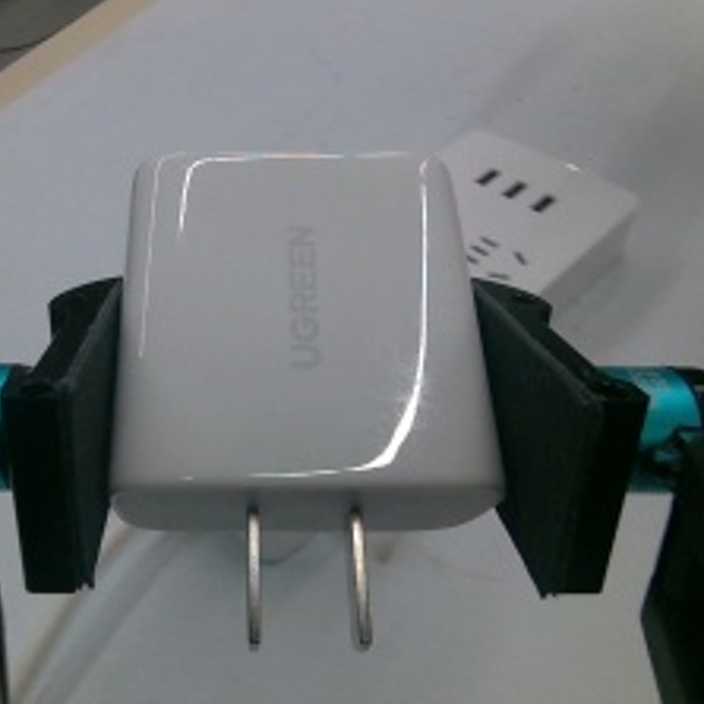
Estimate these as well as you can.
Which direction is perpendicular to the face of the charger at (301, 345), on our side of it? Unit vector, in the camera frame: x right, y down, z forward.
[0.13, -0.45, -0.88]
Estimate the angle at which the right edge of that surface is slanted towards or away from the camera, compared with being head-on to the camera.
4 deg away
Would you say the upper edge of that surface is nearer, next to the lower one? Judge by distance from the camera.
no
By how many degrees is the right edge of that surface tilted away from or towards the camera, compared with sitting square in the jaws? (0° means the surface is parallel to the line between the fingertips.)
1 deg towards
